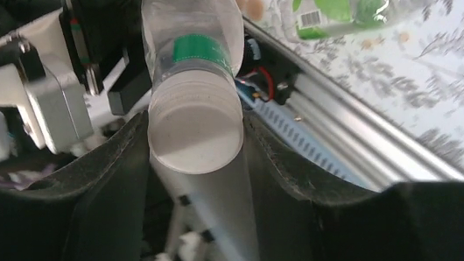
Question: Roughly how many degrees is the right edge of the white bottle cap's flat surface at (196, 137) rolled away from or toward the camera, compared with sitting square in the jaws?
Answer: away by 2°

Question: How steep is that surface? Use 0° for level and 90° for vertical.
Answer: 59°

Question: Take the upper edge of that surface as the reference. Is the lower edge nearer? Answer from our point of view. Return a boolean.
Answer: false

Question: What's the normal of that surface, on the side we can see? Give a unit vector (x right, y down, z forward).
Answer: x=0.10, y=0.61, z=-0.79

